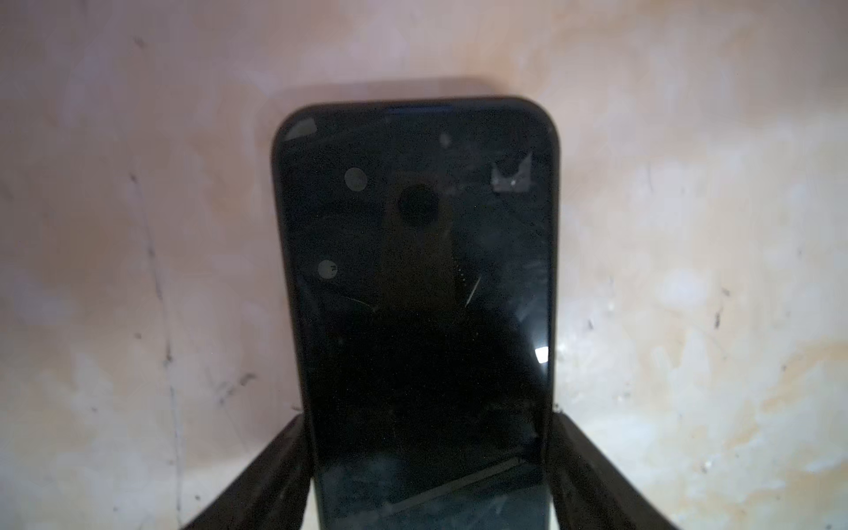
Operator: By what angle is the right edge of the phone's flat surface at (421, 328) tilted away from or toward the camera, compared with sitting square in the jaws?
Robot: 2° away
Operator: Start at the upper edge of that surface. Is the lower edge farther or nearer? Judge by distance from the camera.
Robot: farther
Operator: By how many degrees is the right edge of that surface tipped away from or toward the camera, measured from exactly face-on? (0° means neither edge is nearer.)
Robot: 1° away
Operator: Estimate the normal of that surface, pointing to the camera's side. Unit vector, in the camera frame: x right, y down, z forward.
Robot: [0.03, 0.15, -0.99]
